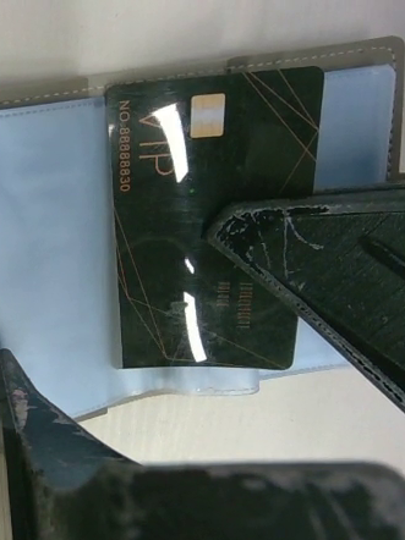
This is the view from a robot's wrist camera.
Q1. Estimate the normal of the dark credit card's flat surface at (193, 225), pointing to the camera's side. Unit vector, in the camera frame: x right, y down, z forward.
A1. [0.22, 0.26, -0.94]

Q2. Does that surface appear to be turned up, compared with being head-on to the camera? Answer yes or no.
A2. no

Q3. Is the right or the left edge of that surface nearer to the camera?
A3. the left edge

